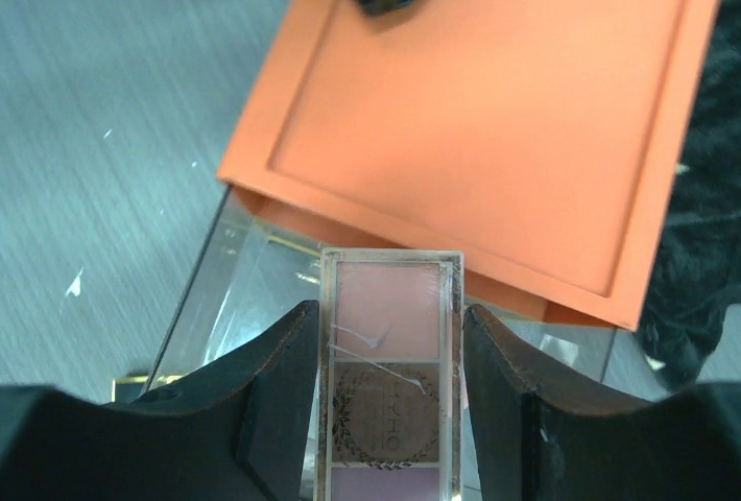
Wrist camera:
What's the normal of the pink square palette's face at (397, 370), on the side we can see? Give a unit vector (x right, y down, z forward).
x=0.06, y=-0.02, z=-1.00
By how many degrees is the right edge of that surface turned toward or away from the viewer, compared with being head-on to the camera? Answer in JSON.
{"direction": "away", "degrees": 7}
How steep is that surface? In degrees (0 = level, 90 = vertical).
6°.
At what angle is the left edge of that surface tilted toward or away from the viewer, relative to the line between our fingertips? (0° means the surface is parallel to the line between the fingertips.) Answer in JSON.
{"direction": "toward", "degrees": 7}
